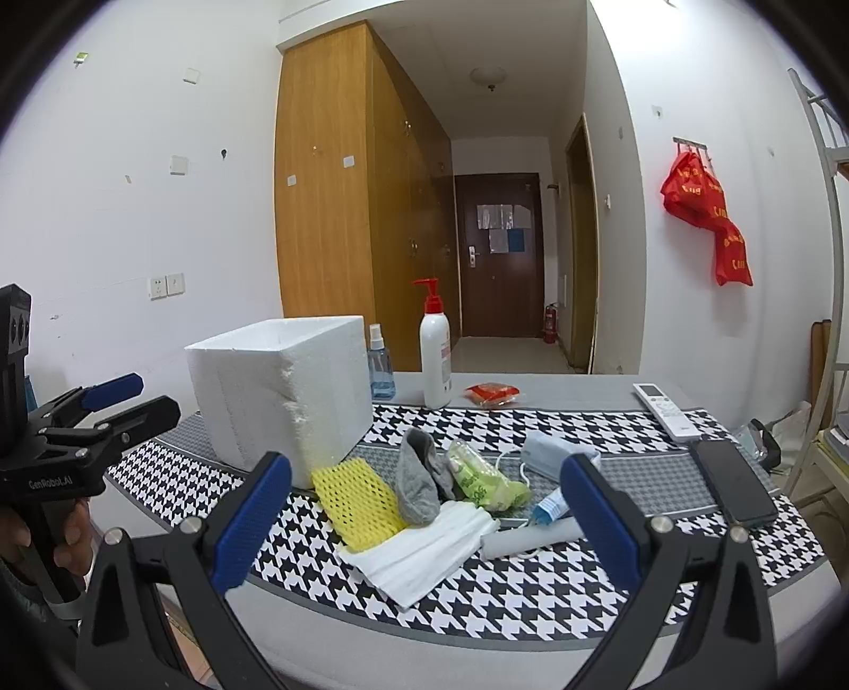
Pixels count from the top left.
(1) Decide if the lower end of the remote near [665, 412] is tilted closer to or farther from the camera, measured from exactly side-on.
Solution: Closer
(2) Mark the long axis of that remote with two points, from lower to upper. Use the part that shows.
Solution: [693, 445] and [636, 380]
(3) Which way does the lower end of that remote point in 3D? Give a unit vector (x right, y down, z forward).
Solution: [-0.21, 0.26, -0.94]
